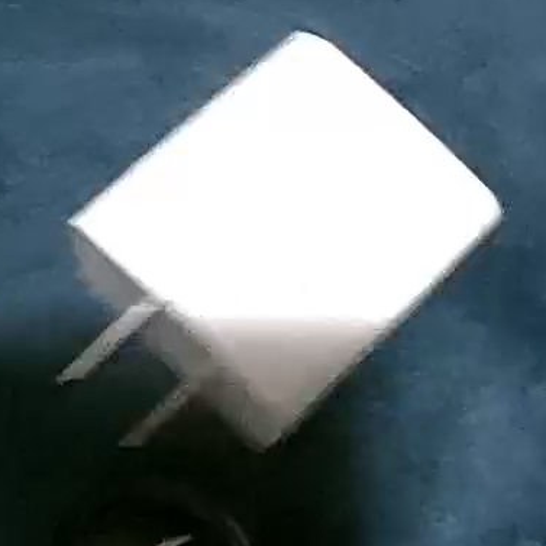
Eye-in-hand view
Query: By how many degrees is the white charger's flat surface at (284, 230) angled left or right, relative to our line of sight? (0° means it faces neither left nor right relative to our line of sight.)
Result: 9° right
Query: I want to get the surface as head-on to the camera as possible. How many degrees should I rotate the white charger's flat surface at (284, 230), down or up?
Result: turn it 22° down
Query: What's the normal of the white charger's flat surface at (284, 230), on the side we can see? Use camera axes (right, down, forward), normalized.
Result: x=0.13, y=-0.32, z=-0.94
